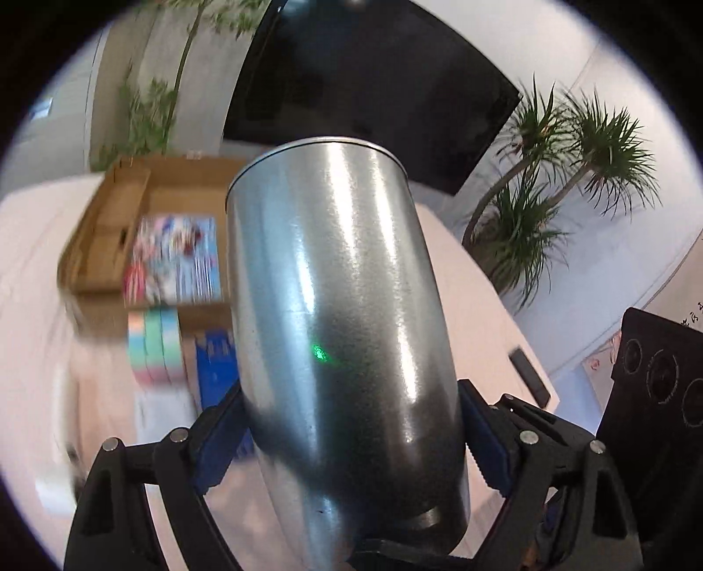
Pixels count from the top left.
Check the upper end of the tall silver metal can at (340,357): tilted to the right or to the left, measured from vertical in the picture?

Left.

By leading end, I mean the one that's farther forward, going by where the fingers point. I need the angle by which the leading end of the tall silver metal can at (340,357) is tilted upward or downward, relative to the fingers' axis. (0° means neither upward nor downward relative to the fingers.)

Up by 63 degrees.

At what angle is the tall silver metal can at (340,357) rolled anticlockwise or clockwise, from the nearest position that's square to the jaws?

Anticlockwise by 13 degrees.

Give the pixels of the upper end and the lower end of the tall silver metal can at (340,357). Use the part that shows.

(304,139) and (387,569)

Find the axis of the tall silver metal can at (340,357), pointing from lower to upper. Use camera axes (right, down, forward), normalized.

x=-0.19, y=-0.95, z=0.25

